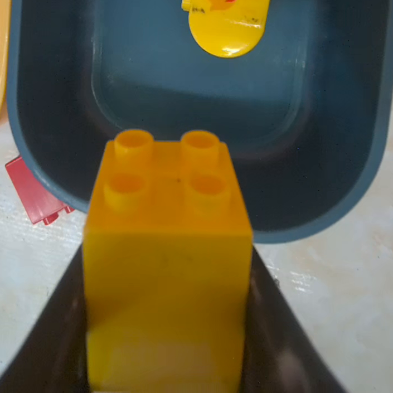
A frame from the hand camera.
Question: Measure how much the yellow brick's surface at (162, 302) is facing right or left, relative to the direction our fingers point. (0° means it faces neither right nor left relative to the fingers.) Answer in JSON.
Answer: {"direction": "none", "degrees": 0}

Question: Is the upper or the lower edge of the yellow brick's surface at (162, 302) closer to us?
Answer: upper

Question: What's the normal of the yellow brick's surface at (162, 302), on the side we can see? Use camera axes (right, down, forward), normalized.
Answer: (0.09, 0.51, -0.85)

